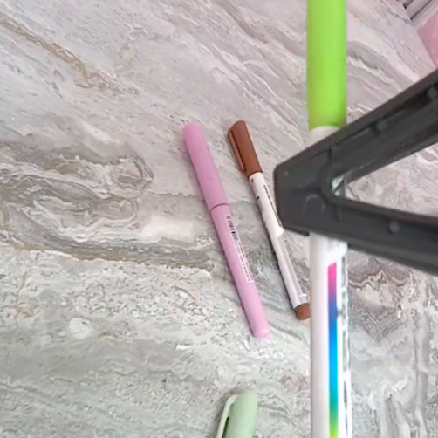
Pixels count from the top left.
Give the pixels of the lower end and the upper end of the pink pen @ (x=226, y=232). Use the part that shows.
(x=263, y=338) and (x=189, y=123)
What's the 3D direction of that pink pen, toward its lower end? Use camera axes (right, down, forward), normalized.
x=0.31, y=0.86, z=-0.40
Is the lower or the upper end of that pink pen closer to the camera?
the lower end
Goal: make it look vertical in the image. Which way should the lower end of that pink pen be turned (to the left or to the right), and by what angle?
turn it 19° to the left
